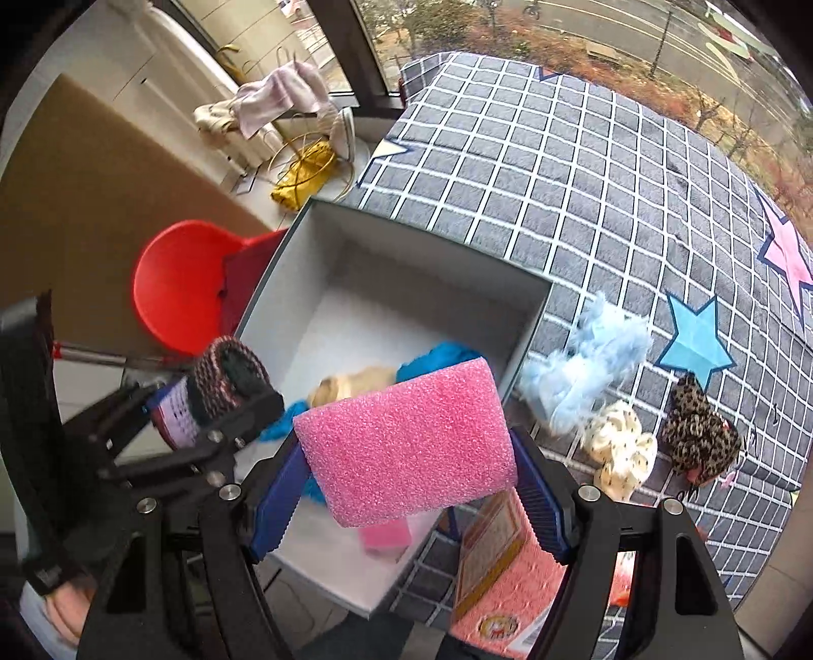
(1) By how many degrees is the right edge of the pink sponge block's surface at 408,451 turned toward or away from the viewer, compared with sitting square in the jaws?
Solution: 4° toward
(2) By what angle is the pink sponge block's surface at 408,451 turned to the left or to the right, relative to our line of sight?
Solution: 4° left
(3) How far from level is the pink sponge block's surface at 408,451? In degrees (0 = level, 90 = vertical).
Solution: 8°
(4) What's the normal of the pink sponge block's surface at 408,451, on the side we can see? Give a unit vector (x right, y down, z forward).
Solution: [-0.07, -0.16, -0.98]
